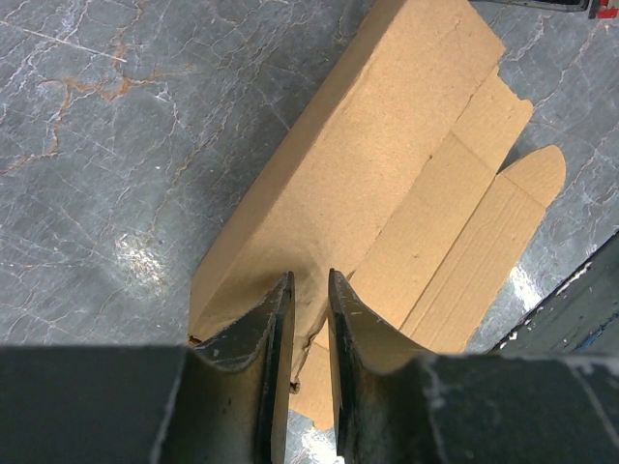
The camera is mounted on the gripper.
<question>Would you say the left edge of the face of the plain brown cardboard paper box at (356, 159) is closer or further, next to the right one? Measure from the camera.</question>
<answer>closer</answer>
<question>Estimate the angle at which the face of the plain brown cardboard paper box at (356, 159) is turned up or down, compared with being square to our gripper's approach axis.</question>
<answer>40° up</answer>
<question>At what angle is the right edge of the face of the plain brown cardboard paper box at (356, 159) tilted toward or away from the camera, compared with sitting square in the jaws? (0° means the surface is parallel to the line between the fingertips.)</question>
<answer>17° away</answer>
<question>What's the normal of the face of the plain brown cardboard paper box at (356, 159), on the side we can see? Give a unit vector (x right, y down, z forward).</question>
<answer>(0.27, 0.15, -0.95)</answer>
